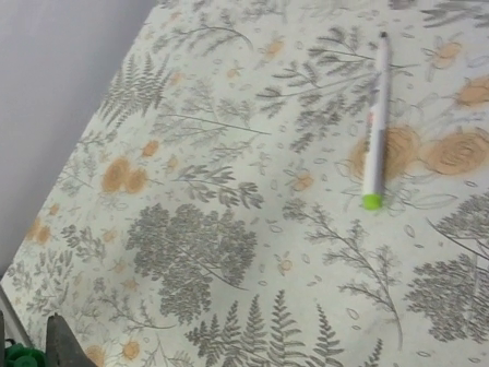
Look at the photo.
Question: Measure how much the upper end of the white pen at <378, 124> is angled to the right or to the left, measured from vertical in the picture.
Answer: 4 deg right

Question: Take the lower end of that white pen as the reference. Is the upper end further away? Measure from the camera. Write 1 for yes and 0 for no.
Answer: 1

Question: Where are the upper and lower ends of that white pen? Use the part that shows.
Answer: <385, 32> and <371, 209>

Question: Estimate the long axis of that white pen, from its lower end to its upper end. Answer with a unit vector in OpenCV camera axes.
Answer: x=0.10, y=-0.87, z=0.48

